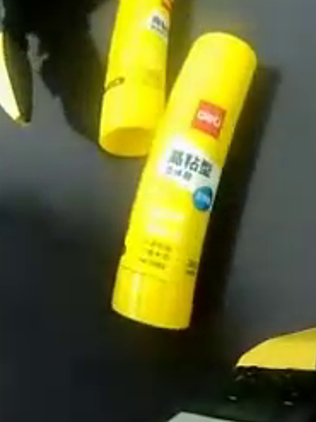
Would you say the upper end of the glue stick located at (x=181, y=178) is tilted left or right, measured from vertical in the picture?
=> Right.
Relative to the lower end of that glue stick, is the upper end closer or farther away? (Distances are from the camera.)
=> Farther away.
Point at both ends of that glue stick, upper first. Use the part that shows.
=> (x=231, y=37) and (x=151, y=325)
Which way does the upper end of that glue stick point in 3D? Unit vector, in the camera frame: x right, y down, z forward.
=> [0.27, -0.96, 0.11]
